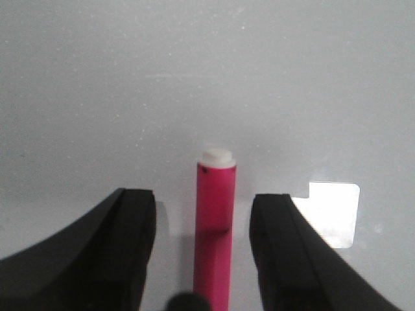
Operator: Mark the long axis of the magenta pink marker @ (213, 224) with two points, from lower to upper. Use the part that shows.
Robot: (211, 310) and (214, 148)
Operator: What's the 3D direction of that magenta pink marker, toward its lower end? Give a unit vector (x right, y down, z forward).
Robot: x=-0.01, y=0.98, z=0.22
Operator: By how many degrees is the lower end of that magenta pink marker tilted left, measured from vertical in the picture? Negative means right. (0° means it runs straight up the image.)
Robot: 1
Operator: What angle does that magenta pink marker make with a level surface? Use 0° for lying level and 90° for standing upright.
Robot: 2°
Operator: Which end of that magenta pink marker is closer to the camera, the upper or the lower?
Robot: the upper end
